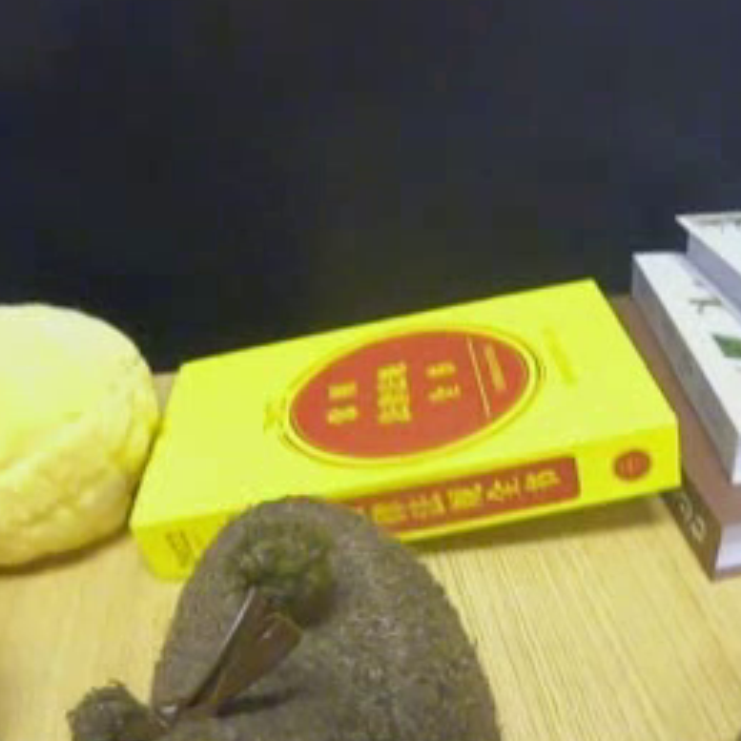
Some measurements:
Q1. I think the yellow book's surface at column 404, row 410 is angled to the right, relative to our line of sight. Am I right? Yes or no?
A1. No

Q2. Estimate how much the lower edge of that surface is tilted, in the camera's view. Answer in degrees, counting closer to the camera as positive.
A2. 54

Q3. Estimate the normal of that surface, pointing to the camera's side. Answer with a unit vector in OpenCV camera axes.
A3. x=-0.20, y=-0.83, z=-0.52

